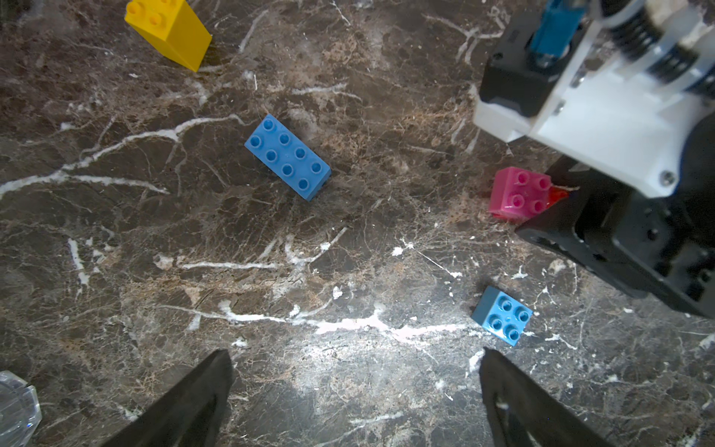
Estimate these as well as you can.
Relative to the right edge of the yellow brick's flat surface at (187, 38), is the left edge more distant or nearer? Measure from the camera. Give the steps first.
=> Normal (right, down, forward): [0.90, 0.44, 0.03]
Result: nearer
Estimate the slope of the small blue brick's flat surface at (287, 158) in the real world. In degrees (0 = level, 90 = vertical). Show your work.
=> Normal (right, down, forward): [0.06, 0.00, -1.00]
Up: [0.05, 0.00, -1.00]
Result: 1°
